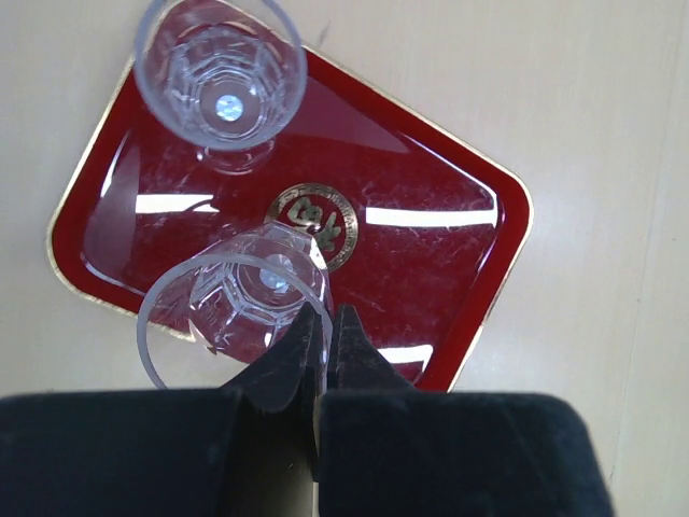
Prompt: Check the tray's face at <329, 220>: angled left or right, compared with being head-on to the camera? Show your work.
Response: Normal (right, down, forward): x=0.21, y=0.12, z=-0.97
Result: right

